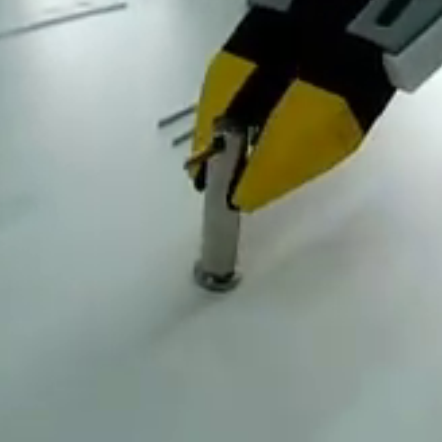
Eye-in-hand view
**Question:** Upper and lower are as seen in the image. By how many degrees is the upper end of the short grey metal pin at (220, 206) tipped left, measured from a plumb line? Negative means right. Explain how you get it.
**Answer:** Ends: upper (226, 122); lower (215, 290)
Axis, lower to upper (right, down, forward): [0.06, -0.85, -0.53]
Up: [0.08, -0.83, -0.55]
Result: 1

